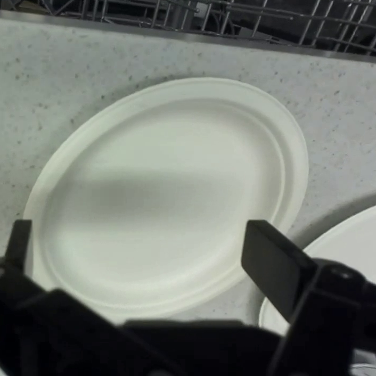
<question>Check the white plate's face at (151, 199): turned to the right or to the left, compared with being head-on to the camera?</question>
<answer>To the right.</answer>
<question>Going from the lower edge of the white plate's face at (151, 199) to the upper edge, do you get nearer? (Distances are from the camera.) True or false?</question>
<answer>True.</answer>
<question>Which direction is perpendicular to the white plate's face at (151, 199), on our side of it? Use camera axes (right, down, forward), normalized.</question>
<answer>x=0.43, y=0.53, z=-0.73</answer>
